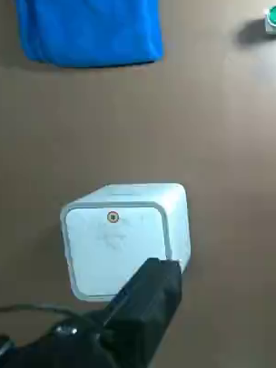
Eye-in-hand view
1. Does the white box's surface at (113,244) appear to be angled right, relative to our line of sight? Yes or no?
no
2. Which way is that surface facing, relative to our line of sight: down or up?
down
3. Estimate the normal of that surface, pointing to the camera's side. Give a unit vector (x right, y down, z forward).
[-0.37, 0.28, -0.88]
